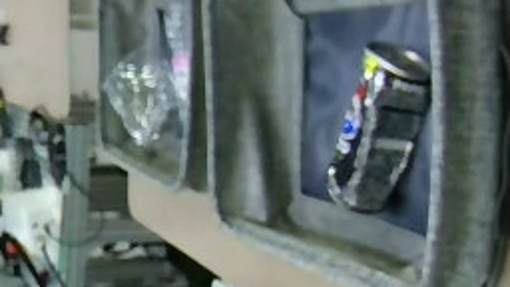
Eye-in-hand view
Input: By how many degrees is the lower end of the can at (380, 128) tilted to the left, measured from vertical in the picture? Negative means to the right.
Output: 17
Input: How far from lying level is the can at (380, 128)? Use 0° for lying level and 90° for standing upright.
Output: 0°
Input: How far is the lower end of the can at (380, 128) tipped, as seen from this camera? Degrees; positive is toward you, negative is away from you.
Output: -22
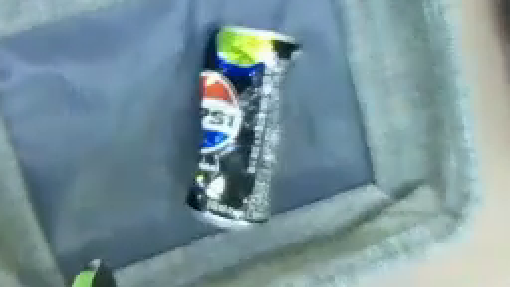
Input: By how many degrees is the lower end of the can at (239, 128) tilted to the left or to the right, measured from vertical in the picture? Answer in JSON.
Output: {"direction": "left", "degrees": 6}
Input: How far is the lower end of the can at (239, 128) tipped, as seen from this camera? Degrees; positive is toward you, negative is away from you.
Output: -11
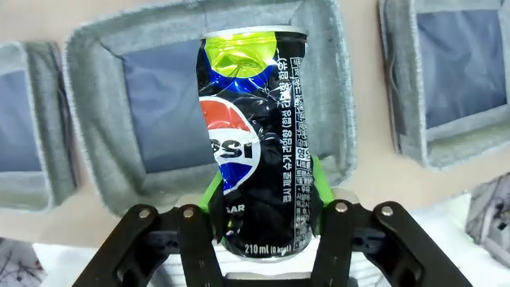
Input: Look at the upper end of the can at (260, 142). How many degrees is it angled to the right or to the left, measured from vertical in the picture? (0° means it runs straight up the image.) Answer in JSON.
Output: {"direction": "left", "degrees": 6}
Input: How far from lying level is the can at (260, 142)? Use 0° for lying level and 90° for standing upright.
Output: 1°
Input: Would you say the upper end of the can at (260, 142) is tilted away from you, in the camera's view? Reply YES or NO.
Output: NO
